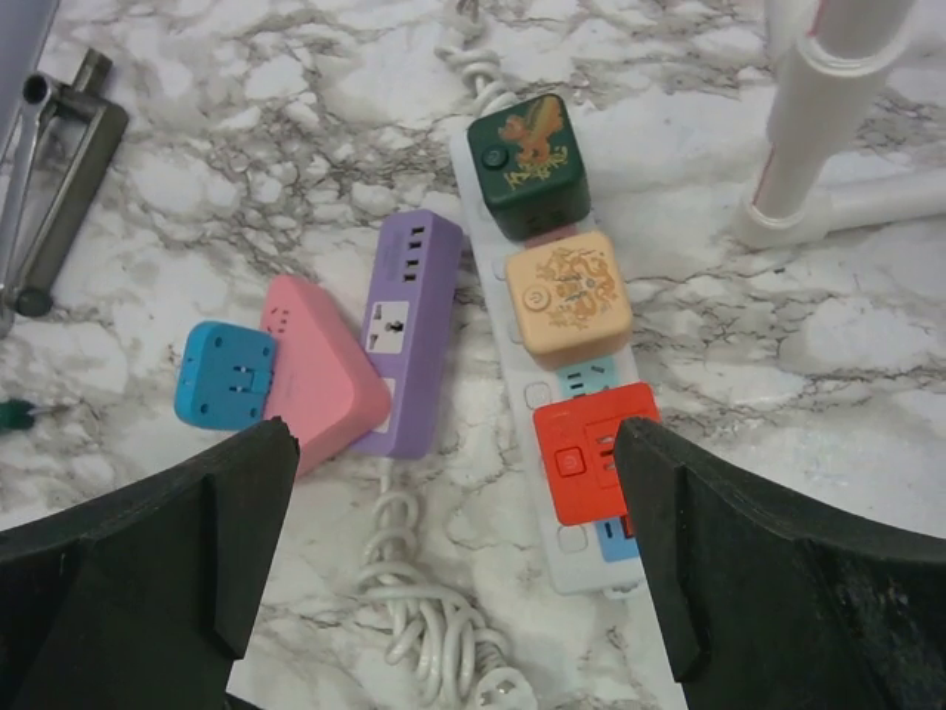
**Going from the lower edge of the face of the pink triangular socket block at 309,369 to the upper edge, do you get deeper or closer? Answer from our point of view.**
Deeper

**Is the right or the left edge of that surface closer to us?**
Right

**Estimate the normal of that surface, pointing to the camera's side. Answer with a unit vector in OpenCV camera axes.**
(-0.58, -0.21, -0.79)

